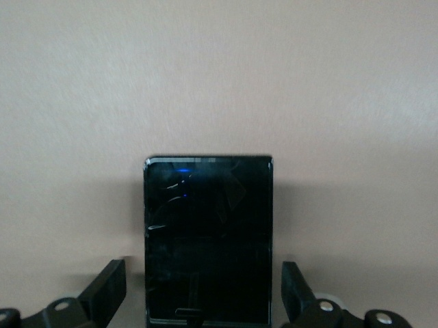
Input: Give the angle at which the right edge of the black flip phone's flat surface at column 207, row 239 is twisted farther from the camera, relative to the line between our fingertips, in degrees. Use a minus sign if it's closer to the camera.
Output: 3
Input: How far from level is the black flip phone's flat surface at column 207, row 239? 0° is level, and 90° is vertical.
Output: 5 degrees
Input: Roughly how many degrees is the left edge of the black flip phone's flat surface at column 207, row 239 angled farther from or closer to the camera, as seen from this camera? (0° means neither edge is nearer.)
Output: 0 degrees
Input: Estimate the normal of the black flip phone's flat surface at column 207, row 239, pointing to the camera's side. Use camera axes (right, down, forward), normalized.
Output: (0.04, 0.01, -1.00)
